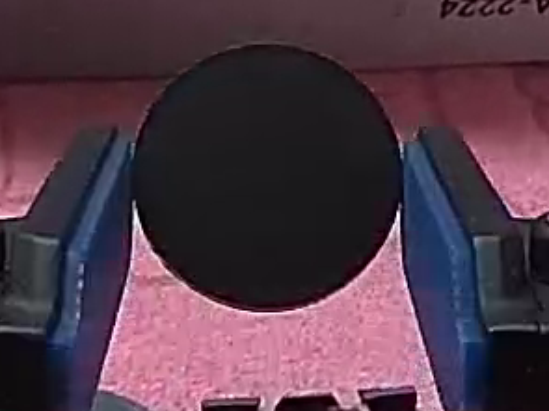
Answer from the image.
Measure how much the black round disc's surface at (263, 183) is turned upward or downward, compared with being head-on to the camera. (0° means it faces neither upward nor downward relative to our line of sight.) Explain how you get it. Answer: Normal (right, down, forward): [0.04, -0.02, -1.00]
Result: 2° upward
